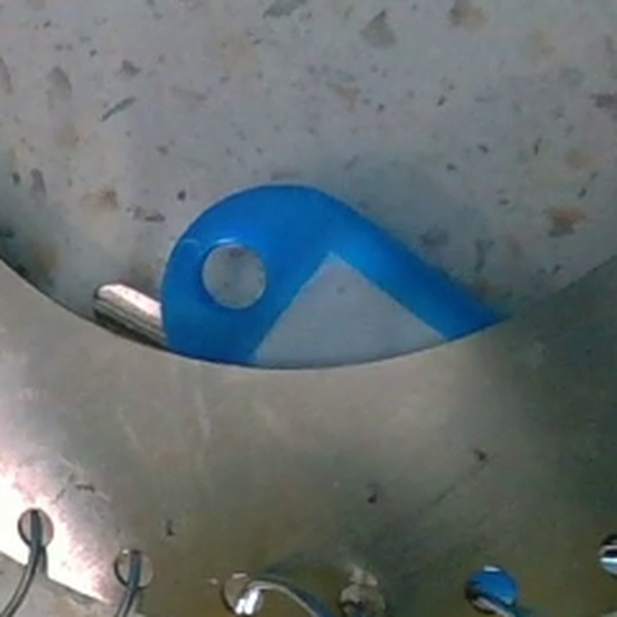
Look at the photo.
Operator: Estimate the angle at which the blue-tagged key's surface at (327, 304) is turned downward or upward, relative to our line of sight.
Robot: 12 deg down
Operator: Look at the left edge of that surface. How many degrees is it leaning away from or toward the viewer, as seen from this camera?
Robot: 8 deg away
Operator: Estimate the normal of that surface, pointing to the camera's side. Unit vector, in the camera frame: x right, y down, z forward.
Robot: x=-0.15, y=0.21, z=-0.97
